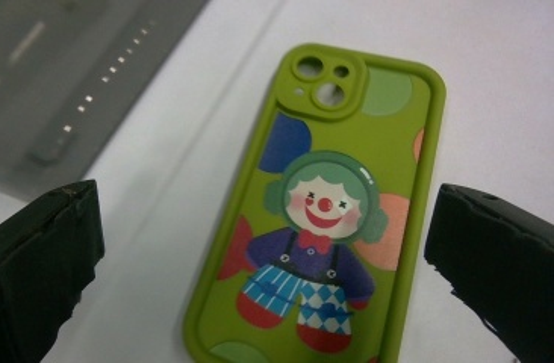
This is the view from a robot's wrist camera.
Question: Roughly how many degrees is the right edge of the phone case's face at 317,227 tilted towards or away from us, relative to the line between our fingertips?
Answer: 7° towards.

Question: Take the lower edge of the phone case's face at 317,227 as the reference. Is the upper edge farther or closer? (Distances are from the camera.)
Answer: Farther.

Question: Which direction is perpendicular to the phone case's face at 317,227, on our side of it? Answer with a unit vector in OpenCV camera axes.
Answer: [0.00, -0.35, -0.94]

